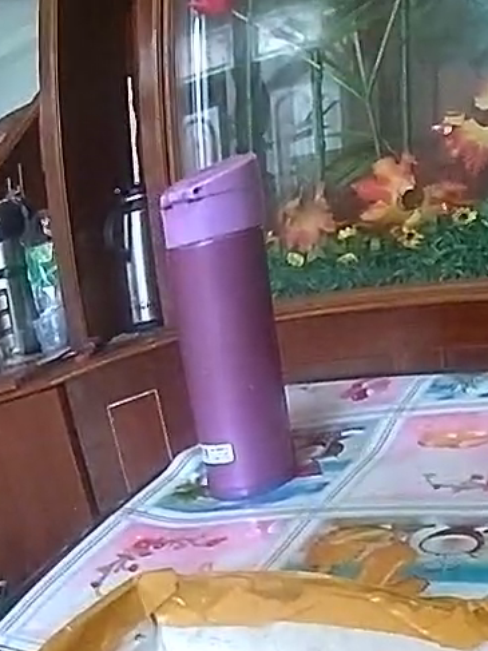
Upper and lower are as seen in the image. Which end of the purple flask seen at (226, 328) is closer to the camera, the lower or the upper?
upper
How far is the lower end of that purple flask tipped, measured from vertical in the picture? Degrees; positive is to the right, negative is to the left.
8
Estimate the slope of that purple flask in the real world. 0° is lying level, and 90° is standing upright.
90°
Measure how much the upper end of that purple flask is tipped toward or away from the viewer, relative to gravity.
0°
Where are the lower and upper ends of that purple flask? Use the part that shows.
(255, 495) and (209, 162)
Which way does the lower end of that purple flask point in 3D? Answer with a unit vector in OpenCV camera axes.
(0.19, 0.97, 0.15)
